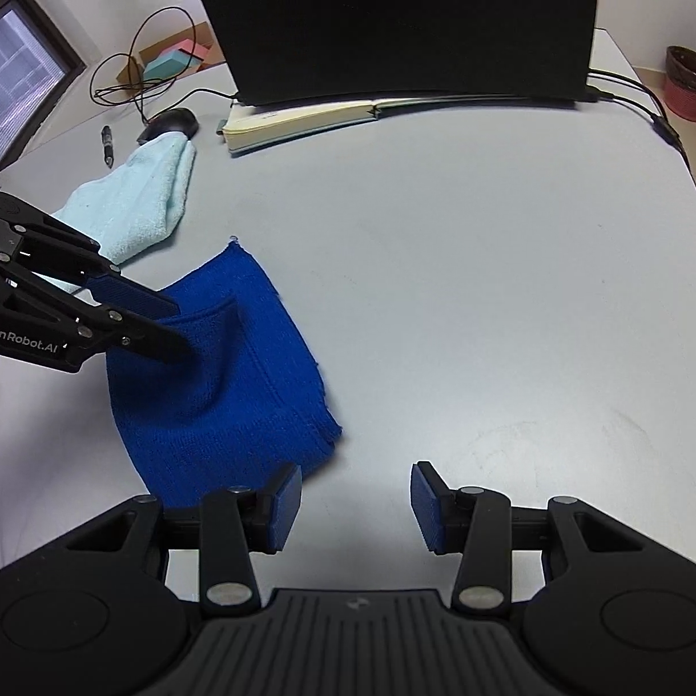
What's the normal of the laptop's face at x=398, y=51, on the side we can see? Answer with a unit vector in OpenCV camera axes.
x=-0.13, y=0.91, z=-0.40

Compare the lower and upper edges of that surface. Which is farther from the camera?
Lower.

